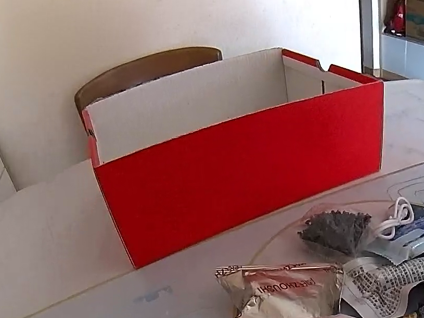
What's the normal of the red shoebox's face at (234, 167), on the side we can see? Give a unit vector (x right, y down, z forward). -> (0.35, 0.40, -0.85)
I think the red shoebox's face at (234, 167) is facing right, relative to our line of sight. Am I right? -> yes
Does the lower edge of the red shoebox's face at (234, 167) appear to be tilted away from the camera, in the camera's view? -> yes
